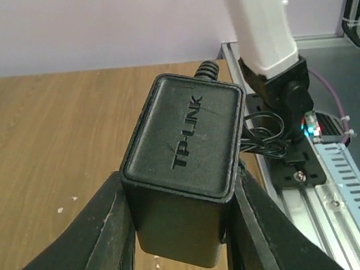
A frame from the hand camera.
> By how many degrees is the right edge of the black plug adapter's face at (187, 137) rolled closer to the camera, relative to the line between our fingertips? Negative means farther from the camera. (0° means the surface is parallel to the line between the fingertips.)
1
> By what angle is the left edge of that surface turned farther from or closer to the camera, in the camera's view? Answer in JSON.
{"direction": "farther", "degrees": 1}
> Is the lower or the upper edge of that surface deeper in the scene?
Upper.
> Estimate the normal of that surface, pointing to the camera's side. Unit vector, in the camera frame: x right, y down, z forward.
[-0.03, -0.53, -0.85]
